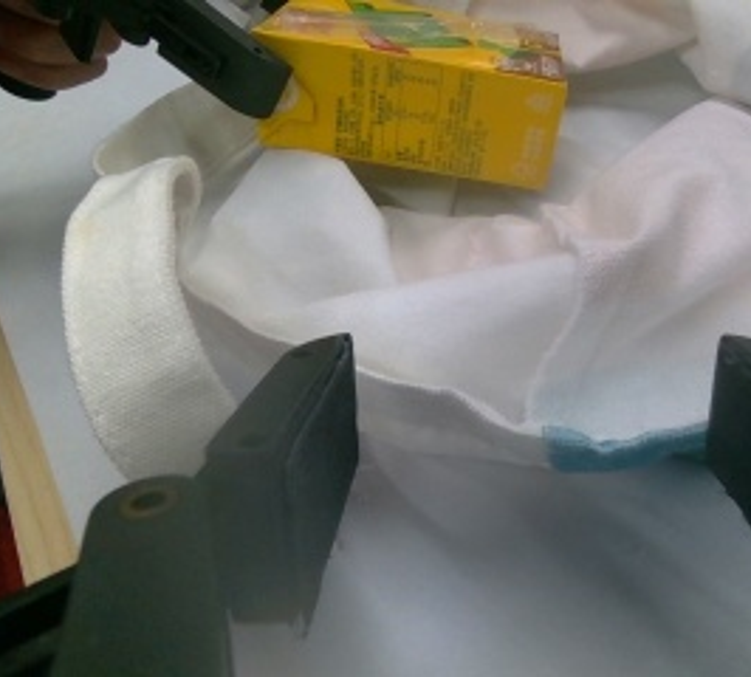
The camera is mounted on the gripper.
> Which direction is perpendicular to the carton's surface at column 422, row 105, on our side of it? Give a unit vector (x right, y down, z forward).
(-0.16, 0.54, -0.83)
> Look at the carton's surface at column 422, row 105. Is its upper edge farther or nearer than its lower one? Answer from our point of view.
nearer
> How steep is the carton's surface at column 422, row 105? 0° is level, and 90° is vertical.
75 degrees
